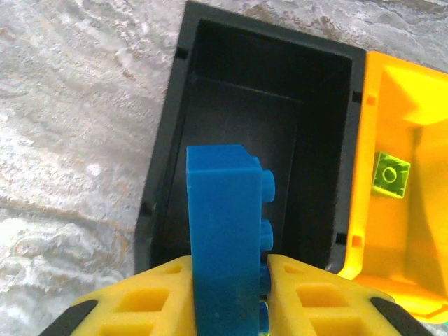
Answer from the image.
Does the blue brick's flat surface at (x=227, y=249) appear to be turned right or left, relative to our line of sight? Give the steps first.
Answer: Normal (right, down, forward): [0.11, 0.29, -0.95]
Result: right
